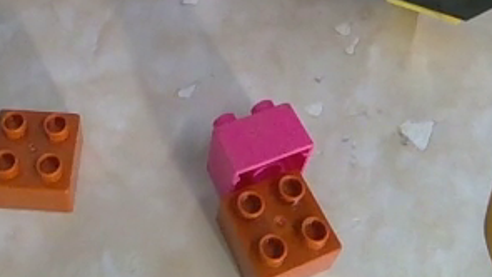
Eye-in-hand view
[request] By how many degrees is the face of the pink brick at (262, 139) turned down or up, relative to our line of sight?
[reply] up by 29°
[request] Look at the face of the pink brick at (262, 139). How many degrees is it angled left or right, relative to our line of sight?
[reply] right by 8°
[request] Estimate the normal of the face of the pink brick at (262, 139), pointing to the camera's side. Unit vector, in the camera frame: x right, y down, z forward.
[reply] x=0.10, y=-0.49, z=-0.87
